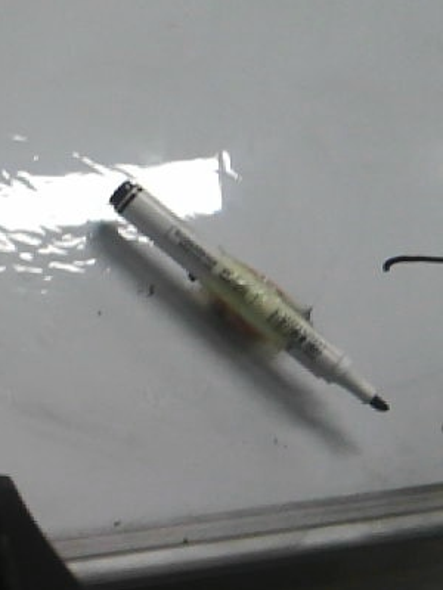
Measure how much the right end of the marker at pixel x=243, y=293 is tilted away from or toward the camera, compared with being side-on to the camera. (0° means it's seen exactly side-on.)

7 degrees away.

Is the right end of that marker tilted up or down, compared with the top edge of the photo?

Down.

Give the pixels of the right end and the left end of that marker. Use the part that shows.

x=388, y=408 and x=115, y=191

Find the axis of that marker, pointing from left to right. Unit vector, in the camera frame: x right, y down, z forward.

[0.76, 0.65, 0.10]

